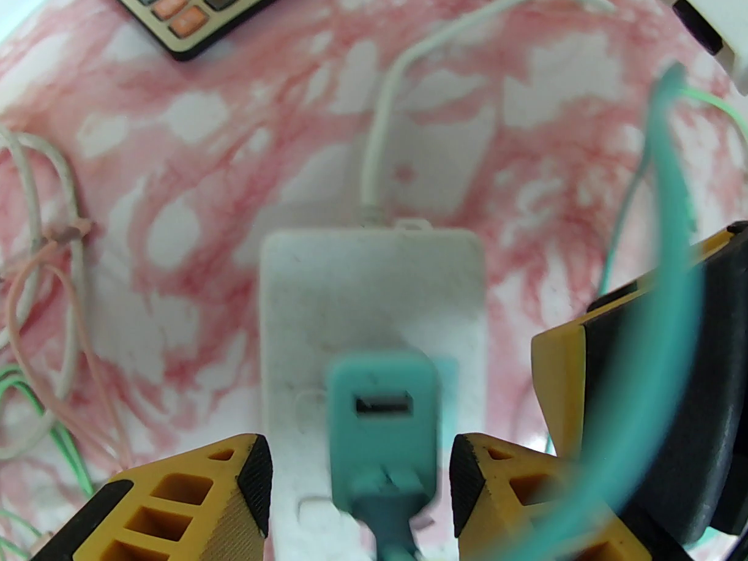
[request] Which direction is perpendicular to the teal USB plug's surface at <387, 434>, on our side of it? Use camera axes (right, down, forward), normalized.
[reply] [0.02, -0.23, -0.97]
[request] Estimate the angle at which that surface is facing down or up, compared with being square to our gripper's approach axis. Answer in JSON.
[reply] {"direction": "up", "degrees": 44}
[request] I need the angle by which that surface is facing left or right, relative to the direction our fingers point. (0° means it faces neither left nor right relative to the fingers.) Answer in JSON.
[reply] {"direction": "left", "degrees": 5}
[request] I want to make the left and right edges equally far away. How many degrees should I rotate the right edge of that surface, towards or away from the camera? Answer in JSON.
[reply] {"turn": "towards", "degrees": 3}
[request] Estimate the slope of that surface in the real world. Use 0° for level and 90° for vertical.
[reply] 9°
